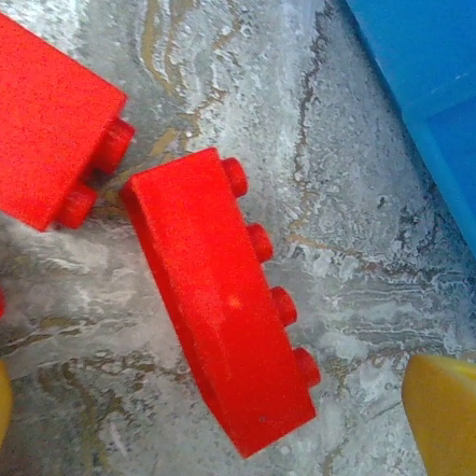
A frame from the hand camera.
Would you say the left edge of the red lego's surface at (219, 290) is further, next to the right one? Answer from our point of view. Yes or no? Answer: No
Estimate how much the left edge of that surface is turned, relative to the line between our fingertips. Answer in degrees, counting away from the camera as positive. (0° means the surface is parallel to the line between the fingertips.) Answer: -16
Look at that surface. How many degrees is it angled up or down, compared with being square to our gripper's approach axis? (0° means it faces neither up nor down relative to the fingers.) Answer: 24 degrees up
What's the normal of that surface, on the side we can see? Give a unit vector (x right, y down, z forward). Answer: (0.34, 0.07, -0.94)
